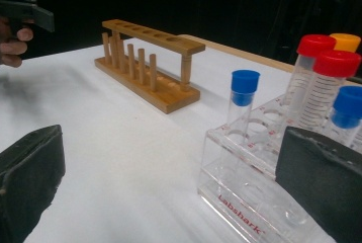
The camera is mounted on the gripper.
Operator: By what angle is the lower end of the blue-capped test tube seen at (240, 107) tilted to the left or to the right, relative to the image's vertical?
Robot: 9 degrees to the left
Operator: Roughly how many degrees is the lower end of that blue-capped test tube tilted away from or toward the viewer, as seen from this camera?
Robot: 37 degrees away from the viewer
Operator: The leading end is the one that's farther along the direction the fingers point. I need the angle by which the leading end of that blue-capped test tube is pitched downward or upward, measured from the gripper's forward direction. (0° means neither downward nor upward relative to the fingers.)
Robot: 68 degrees downward
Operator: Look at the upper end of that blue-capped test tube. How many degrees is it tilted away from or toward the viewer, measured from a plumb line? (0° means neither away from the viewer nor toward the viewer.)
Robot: 7 degrees toward the viewer
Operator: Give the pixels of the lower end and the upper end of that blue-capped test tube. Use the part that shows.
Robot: (235, 142) and (246, 70)
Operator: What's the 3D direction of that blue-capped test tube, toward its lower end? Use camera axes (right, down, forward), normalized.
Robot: (0.04, 0.76, 0.65)
